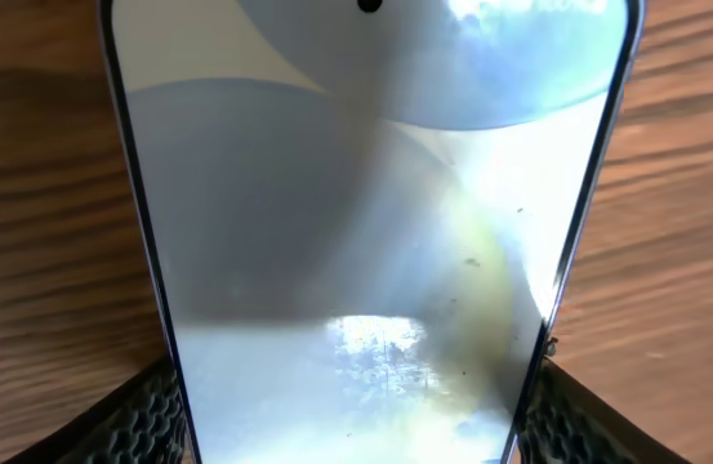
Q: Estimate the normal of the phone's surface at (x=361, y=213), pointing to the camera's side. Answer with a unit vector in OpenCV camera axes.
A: [0.03, 0.40, -0.92]
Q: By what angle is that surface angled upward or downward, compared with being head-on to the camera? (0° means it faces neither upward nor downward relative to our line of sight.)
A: 21 degrees down
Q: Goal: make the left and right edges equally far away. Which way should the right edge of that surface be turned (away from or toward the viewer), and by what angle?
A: turn it 2 degrees toward the viewer
